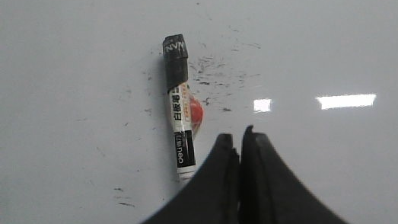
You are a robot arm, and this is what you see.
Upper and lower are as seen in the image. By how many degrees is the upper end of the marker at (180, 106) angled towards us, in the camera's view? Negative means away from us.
-4
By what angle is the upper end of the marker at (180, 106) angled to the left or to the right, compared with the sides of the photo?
6° left.
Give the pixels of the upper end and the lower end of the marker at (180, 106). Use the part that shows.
(172, 35) and (187, 179)
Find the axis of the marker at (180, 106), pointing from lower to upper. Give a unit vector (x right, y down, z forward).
[-0.12, -0.99, 0.04]
